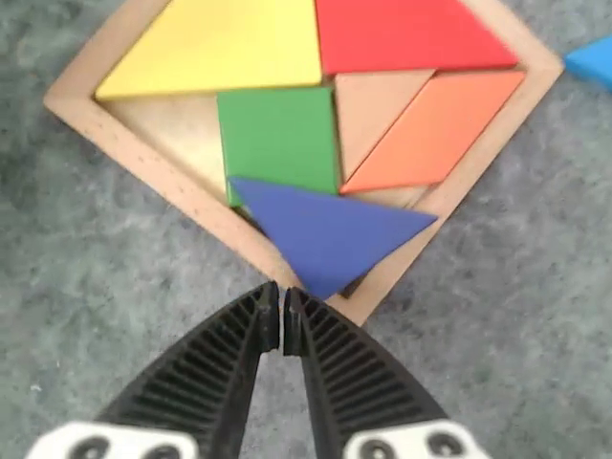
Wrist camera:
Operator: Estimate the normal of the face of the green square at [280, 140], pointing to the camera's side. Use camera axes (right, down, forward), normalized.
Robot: (0.10, 0.08, -0.99)
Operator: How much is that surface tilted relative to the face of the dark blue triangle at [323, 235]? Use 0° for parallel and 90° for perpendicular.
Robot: 3°
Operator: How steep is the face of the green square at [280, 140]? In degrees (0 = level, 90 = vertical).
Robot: 3°
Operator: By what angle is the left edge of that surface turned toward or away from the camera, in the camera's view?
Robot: toward by 3°
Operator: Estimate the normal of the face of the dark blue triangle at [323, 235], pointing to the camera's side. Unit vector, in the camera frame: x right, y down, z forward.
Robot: (0.13, 0.04, -0.99)
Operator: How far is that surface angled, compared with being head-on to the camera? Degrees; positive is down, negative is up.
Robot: 3
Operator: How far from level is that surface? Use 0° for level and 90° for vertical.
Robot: 3°
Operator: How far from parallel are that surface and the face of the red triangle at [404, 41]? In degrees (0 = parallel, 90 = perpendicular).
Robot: 3°
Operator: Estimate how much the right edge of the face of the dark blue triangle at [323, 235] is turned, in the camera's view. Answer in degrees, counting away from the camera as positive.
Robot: 10
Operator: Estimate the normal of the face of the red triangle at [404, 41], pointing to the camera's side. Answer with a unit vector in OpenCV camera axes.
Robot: (0.15, 0.08, -0.99)
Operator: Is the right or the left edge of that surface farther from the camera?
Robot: right
